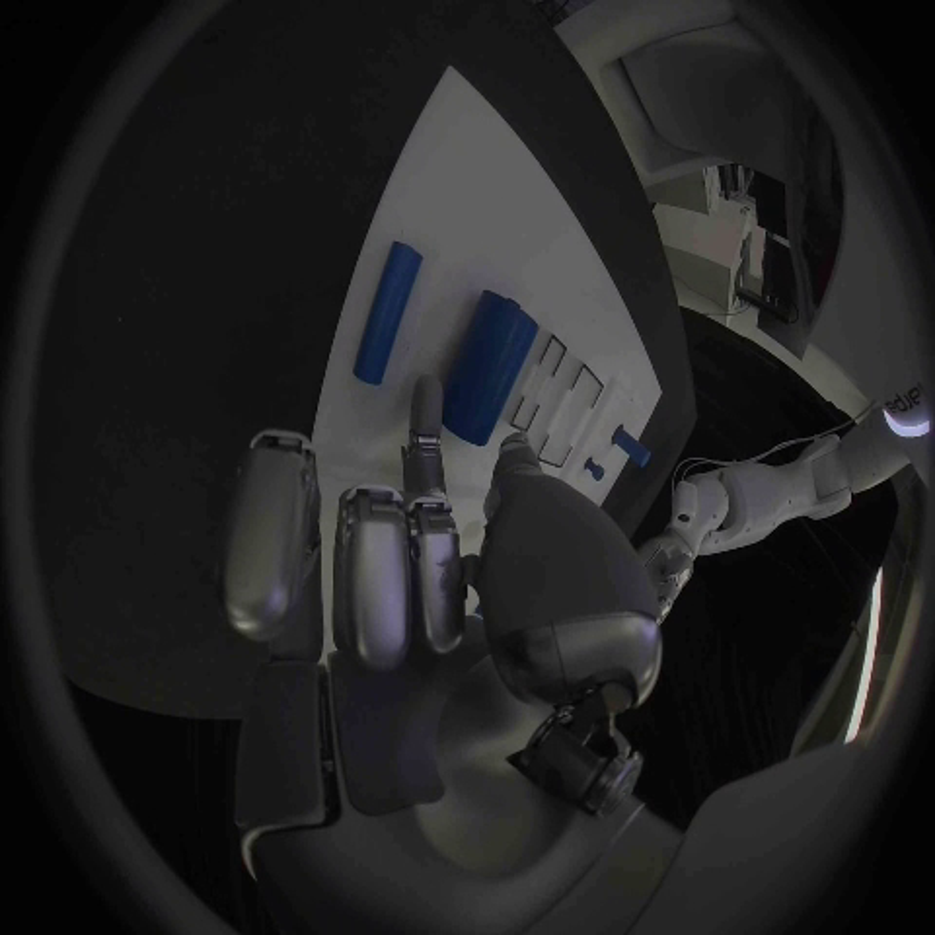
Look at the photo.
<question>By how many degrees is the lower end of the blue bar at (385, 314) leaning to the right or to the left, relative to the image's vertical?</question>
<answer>left by 18 degrees</answer>
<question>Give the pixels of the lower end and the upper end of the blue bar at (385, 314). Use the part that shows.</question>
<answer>(366, 381) and (408, 247)</answer>
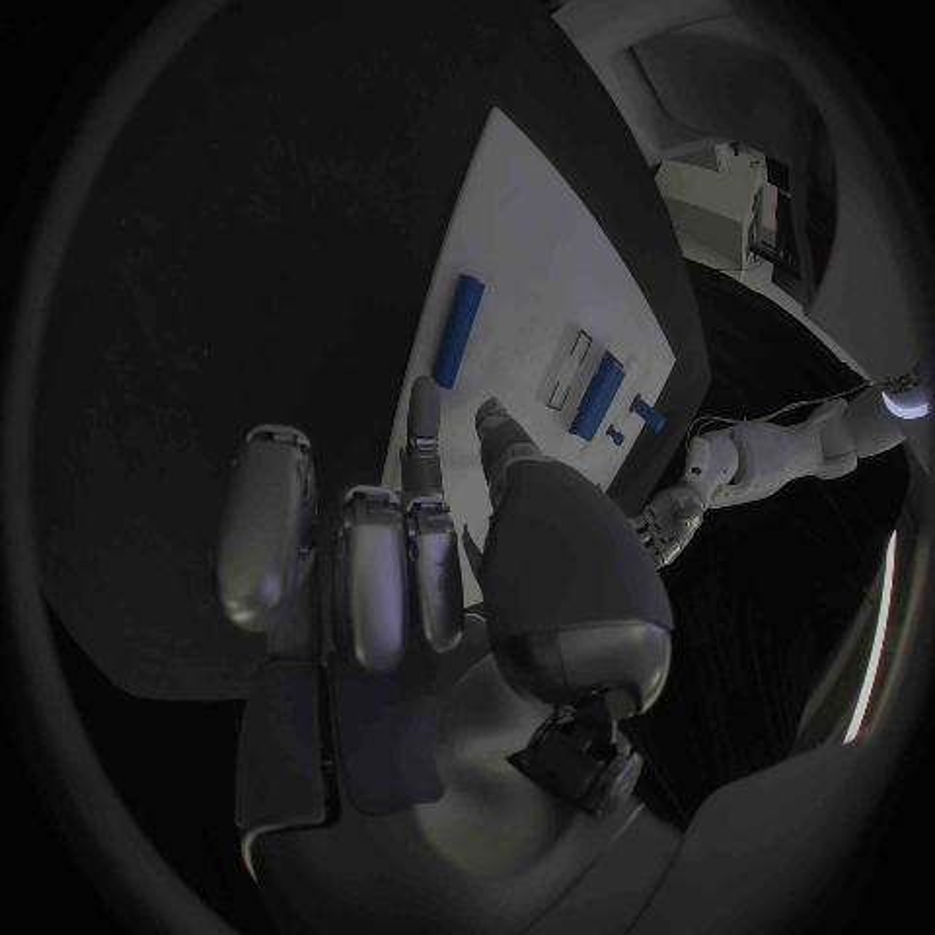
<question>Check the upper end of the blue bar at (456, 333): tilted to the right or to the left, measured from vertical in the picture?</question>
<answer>right</answer>
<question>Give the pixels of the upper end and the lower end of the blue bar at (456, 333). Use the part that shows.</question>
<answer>(473, 277) and (440, 387)</answer>
